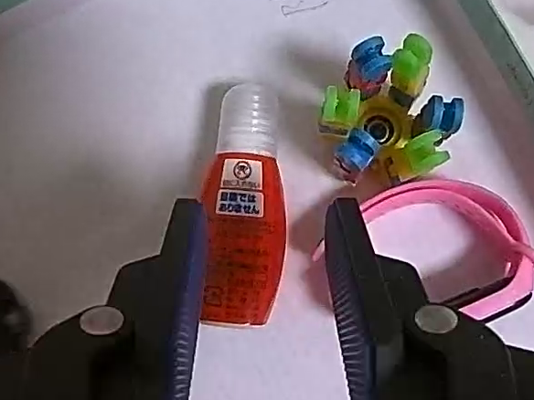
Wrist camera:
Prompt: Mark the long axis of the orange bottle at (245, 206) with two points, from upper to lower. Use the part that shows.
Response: (247, 83) and (243, 327)

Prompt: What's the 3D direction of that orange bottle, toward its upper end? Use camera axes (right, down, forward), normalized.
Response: x=0.01, y=-0.98, z=0.20

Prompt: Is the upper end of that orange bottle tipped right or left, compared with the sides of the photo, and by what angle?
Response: right by 1°

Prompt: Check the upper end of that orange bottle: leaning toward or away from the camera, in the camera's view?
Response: away from the camera

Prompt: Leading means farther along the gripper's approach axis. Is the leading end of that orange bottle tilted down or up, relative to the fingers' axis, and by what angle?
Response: up by 51°

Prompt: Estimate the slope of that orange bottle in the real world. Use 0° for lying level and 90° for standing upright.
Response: 3°

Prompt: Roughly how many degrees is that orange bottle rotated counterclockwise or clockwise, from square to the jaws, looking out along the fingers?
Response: clockwise by 1°

